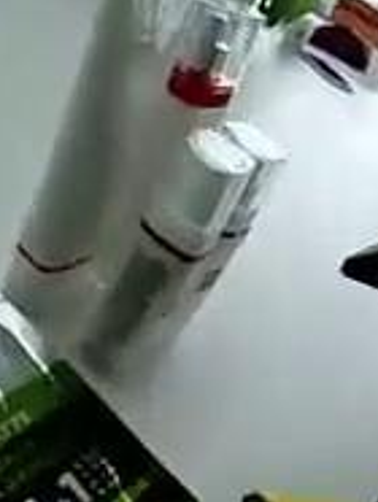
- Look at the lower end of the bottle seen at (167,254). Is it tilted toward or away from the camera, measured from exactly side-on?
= Away
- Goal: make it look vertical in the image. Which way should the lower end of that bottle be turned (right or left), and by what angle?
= Turn it 26° right
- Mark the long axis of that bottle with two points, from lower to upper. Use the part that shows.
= (104,373) and (222,132)
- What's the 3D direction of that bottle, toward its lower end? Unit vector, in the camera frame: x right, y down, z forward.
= x=-0.42, y=0.79, z=0.46
